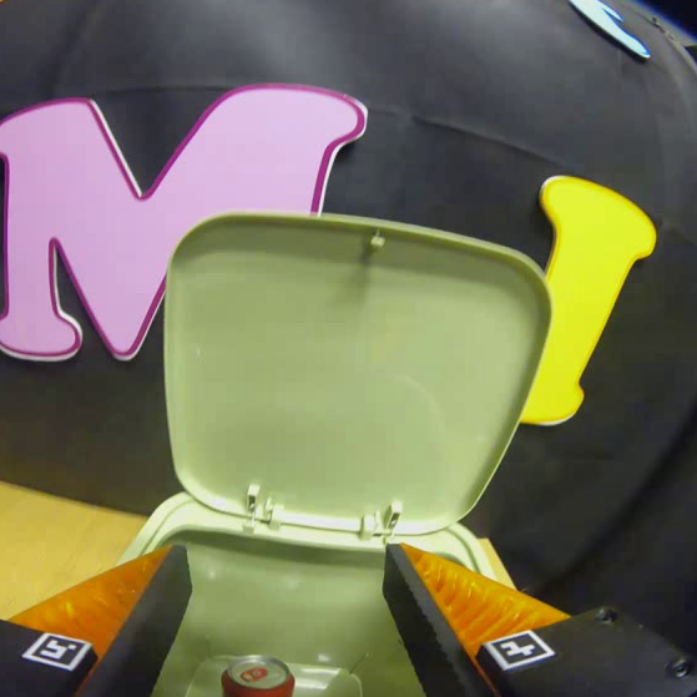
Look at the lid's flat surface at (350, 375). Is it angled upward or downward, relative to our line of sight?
Downward
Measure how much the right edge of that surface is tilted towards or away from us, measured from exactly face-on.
Away from us by 4 deg
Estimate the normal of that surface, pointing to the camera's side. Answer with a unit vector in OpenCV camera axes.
[0.07, 0.26, -0.96]
